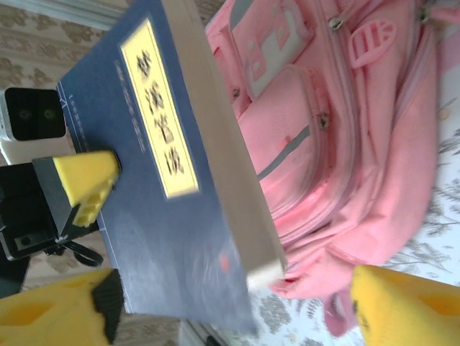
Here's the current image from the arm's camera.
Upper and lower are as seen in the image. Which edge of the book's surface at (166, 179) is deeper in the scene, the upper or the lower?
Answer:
Lower.
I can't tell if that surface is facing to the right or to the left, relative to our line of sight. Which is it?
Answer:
Left.
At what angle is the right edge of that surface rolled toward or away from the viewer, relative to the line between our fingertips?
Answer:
Toward by 37 deg.
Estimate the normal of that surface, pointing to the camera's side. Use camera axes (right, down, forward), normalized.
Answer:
(-0.60, 0.18, -0.78)
